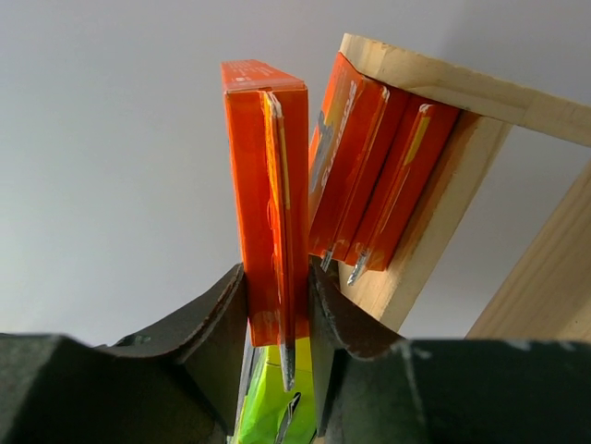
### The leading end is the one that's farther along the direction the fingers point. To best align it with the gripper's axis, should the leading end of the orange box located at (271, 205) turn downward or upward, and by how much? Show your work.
Ends: upper (267, 60); lower (276, 343)
Axis, lower to upper (right, down, forward): [0.00, -0.90, -0.44]
Fingers: [0.01, -0.77, 0.64]
Result: Turn it 66° down

